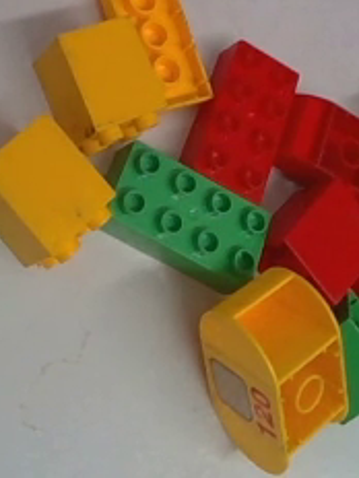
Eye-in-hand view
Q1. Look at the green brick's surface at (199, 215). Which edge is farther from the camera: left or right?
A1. The right edge

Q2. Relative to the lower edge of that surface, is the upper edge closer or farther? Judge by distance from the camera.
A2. Farther

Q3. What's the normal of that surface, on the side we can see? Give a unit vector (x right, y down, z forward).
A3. [0.41, -0.12, -0.90]

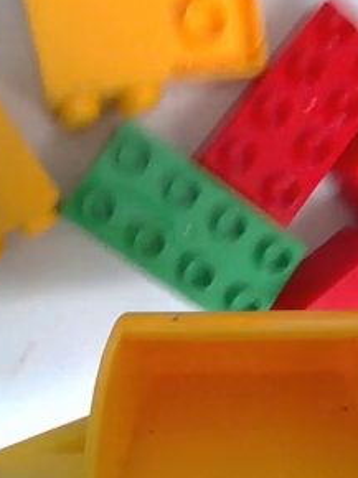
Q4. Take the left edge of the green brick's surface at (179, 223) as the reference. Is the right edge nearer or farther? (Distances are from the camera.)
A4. Farther

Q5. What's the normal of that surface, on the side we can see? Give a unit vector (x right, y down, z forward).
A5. [0.20, 0.07, -0.98]

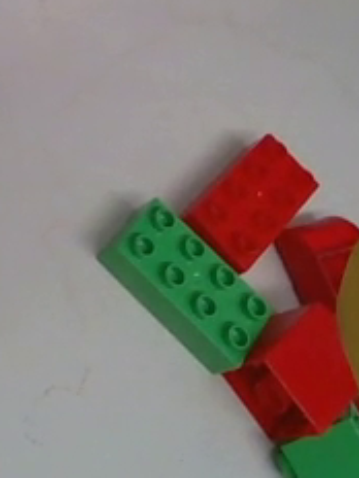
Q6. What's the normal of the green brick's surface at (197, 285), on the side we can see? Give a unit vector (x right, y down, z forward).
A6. [0.48, -0.27, -0.84]

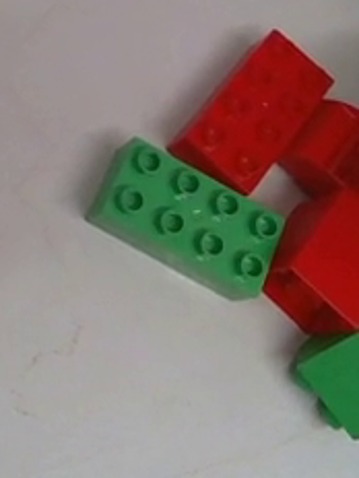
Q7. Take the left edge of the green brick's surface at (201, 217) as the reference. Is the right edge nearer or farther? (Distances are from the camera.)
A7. Farther

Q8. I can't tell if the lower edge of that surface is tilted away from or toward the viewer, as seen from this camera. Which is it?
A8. Toward the viewer

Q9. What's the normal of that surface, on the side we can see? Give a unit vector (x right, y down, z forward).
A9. [0.39, -0.15, -0.91]

